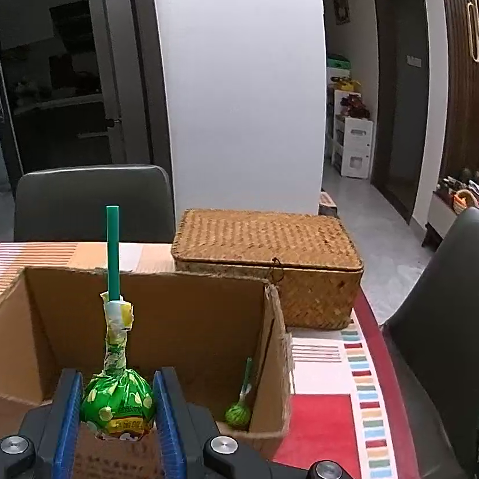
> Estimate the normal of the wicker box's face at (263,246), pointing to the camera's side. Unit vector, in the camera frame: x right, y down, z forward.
x=0.05, y=-0.88, z=-0.47
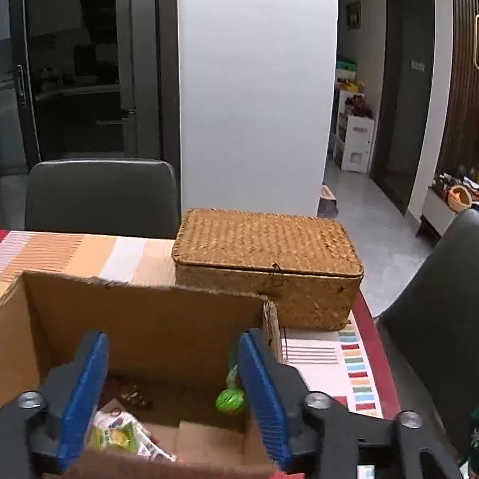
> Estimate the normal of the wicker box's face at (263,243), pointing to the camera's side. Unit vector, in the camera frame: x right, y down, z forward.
x=0.08, y=-0.85, z=-0.51
